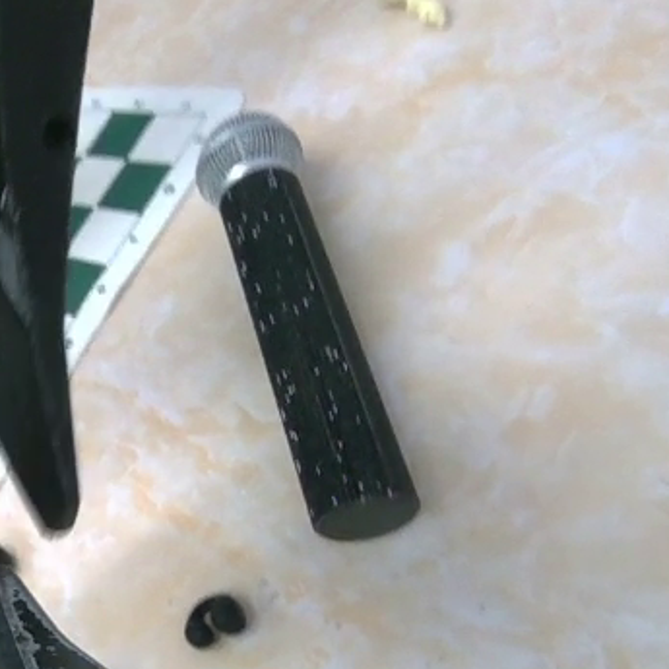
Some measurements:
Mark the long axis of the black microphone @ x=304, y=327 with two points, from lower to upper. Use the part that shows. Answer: x=374, y=536 and x=232, y=116
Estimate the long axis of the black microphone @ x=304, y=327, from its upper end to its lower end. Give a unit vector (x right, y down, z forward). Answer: x=0.28, y=0.77, z=-0.58
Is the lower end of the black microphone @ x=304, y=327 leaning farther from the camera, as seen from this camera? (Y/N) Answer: N
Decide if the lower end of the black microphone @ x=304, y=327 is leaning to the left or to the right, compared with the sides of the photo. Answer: To the right.
